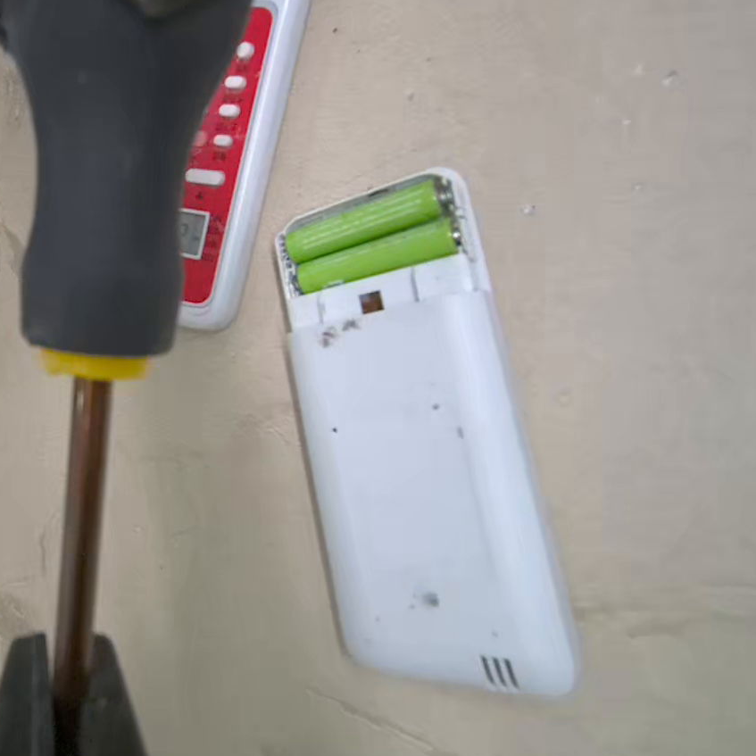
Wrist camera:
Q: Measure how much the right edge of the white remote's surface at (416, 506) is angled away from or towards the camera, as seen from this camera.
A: 15° towards the camera
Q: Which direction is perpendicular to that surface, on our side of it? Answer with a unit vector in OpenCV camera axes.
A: [-0.29, 0.02, -0.96]
